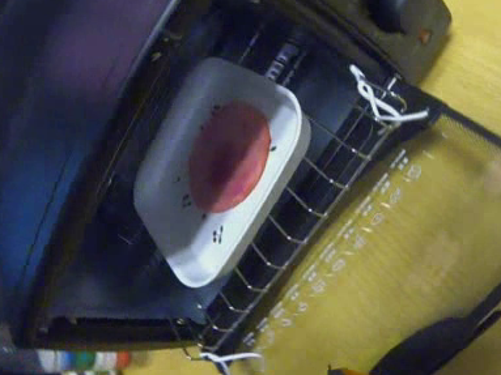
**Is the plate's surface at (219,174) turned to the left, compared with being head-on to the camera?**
Yes.

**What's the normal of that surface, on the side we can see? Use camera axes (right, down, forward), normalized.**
(-0.68, -0.19, -0.71)

